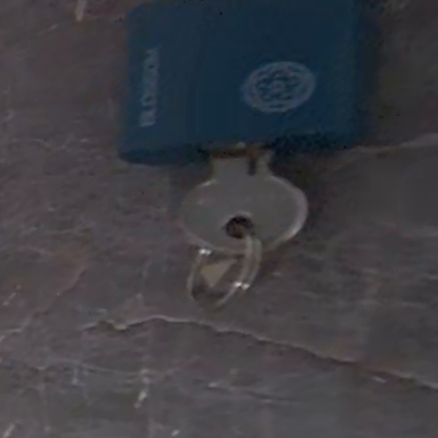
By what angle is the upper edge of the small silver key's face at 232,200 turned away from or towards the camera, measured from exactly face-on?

11 degrees away from the camera

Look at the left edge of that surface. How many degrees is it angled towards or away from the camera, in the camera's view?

16 degrees away from the camera

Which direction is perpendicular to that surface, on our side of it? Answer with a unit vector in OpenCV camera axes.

(-0.27, -0.17, -0.95)

